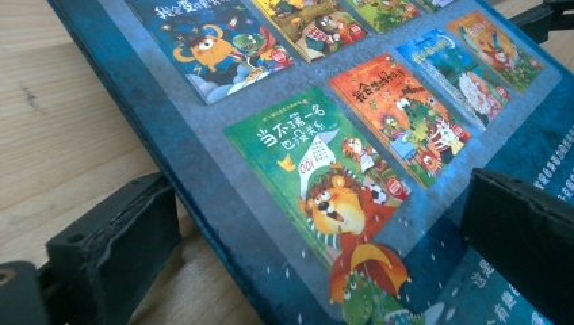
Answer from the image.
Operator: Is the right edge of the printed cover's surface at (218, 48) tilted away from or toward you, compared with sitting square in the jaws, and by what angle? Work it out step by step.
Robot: Normal (right, down, forward): x=0.28, y=-0.46, z=-0.84
Line between the fingertips: x=1.00, y=0.00, z=0.00
Result: 16° away
